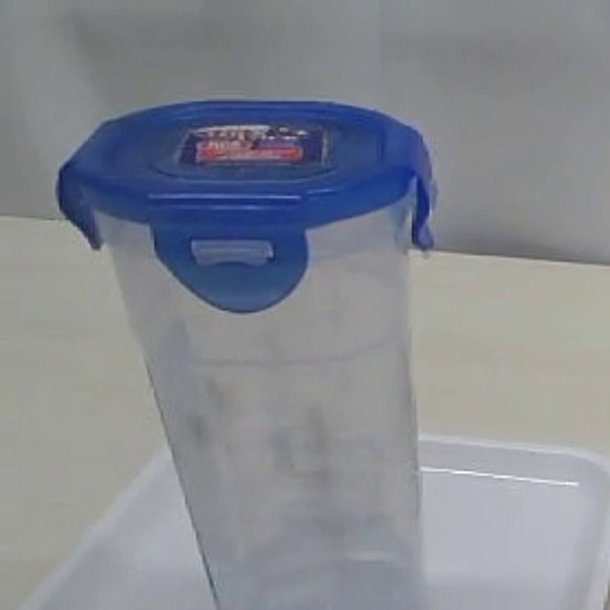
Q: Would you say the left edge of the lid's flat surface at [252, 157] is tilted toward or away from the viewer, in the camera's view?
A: Away from the viewer.
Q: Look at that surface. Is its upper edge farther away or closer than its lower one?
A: Farther away.
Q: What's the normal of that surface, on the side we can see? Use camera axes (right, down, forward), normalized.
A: [-0.11, -0.90, -0.43]
